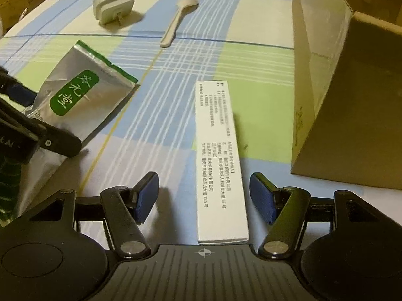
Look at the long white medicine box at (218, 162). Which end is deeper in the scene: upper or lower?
Upper.
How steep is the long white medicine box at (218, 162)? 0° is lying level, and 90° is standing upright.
3°.
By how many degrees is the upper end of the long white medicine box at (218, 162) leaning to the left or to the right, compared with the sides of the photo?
5° left.
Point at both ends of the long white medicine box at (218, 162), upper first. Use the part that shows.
(211, 79) and (225, 244)
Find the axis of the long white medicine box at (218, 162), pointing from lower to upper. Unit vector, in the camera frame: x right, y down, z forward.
(-0.04, -0.87, 0.49)
